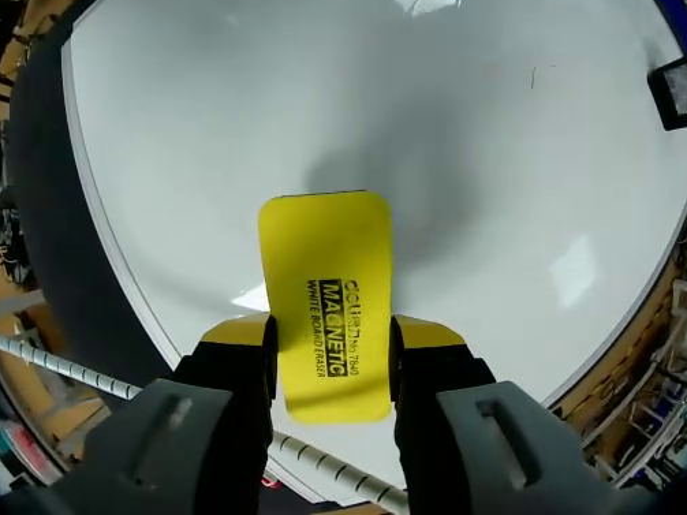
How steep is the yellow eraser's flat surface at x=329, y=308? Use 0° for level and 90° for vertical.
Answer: 2°
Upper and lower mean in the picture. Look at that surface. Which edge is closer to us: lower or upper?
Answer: The upper edge
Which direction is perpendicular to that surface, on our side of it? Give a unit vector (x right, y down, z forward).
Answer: x=0.02, y=0.22, z=-0.97
